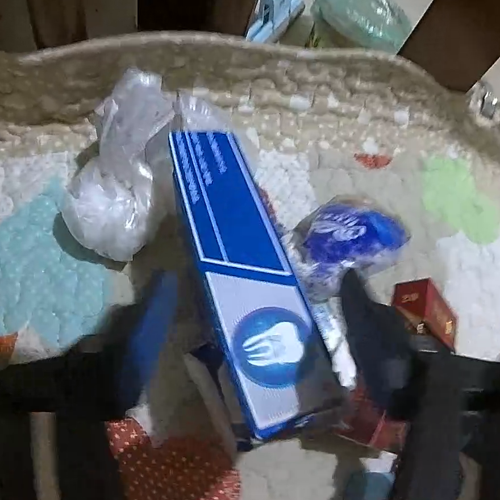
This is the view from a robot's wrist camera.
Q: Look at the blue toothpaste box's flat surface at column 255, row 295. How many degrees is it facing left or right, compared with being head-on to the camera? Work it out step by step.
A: Normal (right, down, forward): (0.21, -0.52, -0.83)
Result: 14° right.
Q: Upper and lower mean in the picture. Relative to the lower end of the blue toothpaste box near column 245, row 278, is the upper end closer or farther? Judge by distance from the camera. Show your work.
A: Ends: upper column 195, row 125; lower column 301, row 428
Axis, lower to upper (right, down, forward): (-0.31, -0.84, 0.45)
Result: Farther.
